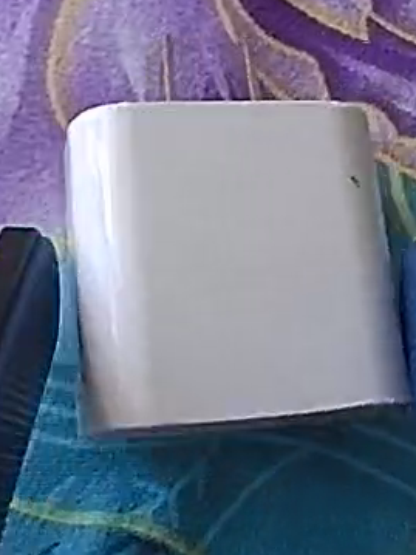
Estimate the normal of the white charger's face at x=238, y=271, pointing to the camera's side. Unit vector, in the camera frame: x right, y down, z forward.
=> x=0.15, y=-0.21, z=-0.97
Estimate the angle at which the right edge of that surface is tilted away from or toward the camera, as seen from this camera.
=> 11 degrees away from the camera.
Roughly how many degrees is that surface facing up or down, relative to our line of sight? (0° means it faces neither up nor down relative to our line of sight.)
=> 13 degrees up.
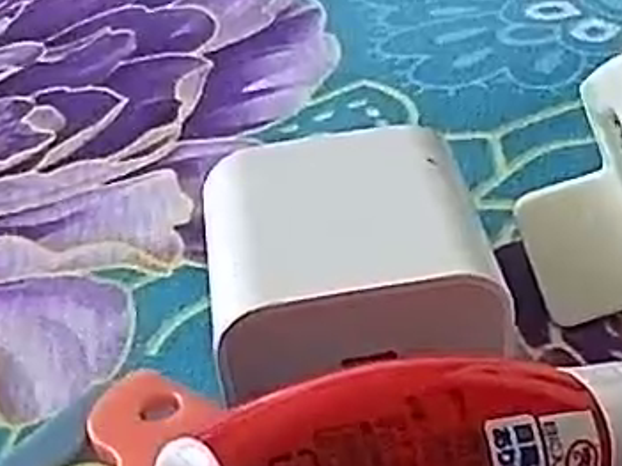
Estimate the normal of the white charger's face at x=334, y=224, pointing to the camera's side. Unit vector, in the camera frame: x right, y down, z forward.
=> x=-0.12, y=-0.78, z=-0.61
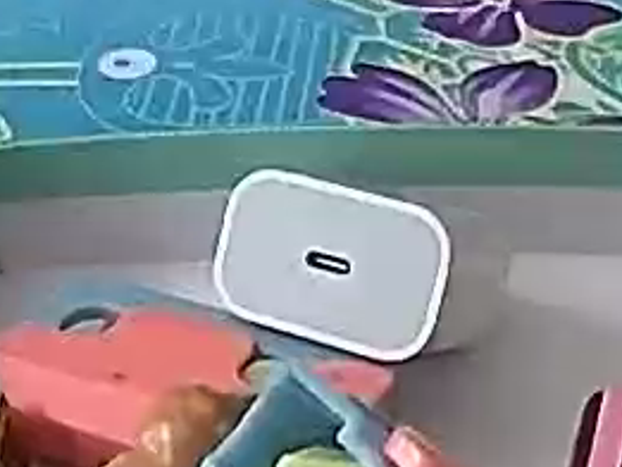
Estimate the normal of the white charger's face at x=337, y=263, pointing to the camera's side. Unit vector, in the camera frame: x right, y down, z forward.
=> x=-0.39, y=-0.01, z=-0.92
